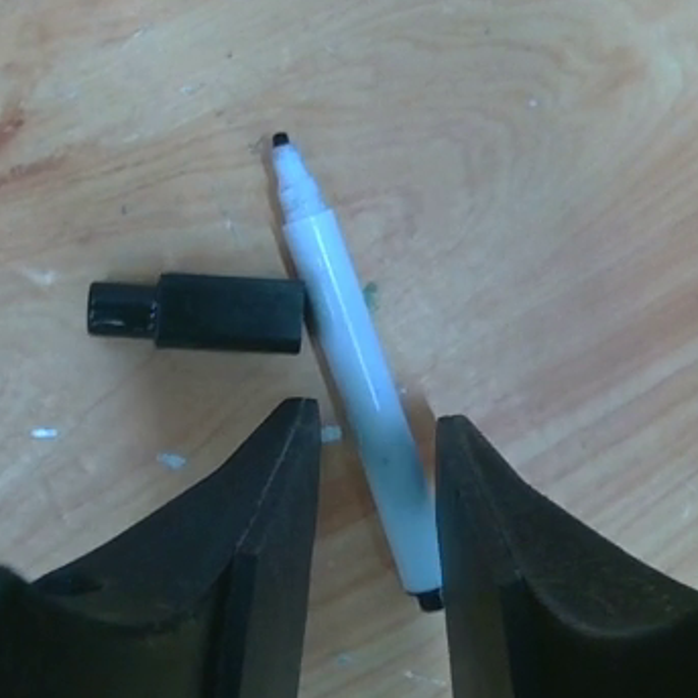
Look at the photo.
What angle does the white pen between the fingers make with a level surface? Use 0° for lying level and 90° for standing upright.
0°.
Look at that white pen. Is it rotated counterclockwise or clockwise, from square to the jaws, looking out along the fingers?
CCW.
